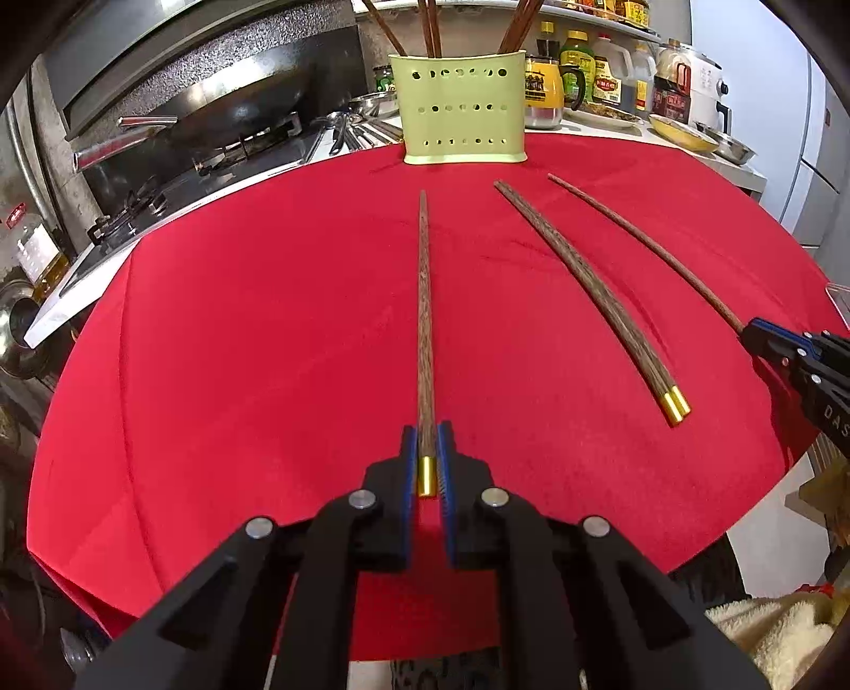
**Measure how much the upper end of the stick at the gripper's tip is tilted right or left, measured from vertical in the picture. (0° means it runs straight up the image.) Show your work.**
Ends: upper (422, 190); lower (427, 496)
Result: 1 degree left.

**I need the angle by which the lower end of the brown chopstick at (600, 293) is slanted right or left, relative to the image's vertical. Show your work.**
Ends: lower (682, 421); upper (496, 181)
Result: 38 degrees right.

